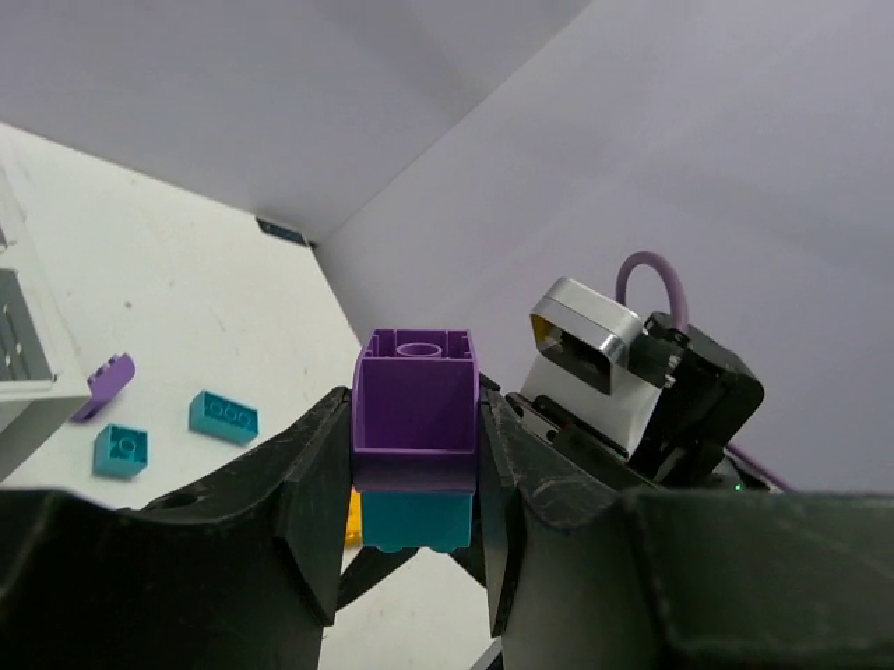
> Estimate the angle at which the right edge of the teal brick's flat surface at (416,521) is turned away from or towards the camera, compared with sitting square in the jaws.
away by 1 degree
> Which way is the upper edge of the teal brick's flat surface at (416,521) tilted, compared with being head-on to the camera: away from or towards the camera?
towards
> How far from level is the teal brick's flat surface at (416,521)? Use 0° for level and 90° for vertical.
84 degrees
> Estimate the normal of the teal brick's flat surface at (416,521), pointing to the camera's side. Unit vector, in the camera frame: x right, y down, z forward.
x=0.03, y=0.38, z=-0.92
